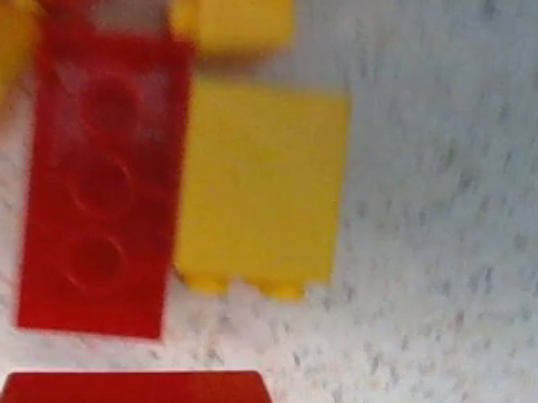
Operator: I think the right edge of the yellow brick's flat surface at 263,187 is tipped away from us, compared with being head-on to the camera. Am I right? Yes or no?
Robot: Yes.
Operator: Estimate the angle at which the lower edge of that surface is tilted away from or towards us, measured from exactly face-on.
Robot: Away by 1 degree.
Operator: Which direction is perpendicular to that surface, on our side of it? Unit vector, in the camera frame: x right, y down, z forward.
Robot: (0.22, 0.03, -0.97)
